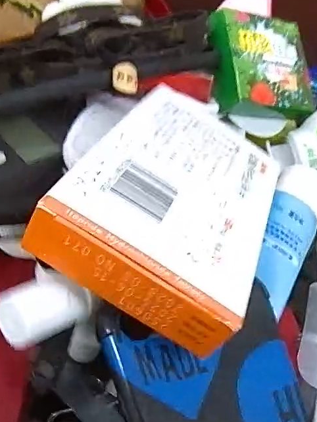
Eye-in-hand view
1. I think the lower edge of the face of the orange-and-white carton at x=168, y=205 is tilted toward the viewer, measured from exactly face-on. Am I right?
yes
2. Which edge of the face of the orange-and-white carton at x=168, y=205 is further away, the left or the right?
right
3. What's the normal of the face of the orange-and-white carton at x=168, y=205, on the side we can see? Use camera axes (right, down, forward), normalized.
[0.49, -0.62, -0.62]
